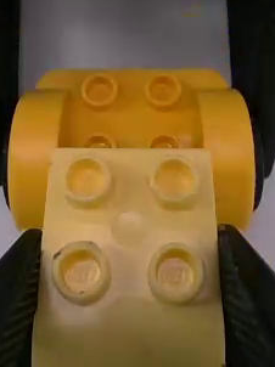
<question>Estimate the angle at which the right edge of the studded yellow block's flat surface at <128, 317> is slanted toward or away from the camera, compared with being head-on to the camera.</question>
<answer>0°</answer>
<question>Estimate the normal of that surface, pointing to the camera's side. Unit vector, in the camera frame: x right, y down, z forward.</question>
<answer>[0.02, -0.29, -0.96]</answer>
